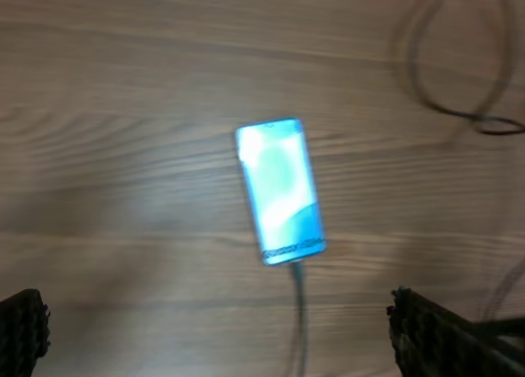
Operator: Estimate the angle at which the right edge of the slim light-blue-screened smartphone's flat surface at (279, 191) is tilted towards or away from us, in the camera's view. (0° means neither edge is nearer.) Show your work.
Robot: Normal (right, down, forward): [0.34, -0.04, -0.94]
Result: 23 deg away from us
